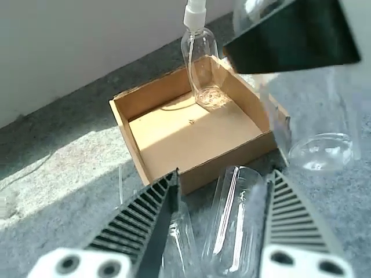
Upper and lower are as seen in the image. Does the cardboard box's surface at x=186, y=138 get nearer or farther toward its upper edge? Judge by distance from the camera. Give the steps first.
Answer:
Normal (right, down, forward): (-0.19, -0.62, -0.76)
Result: farther
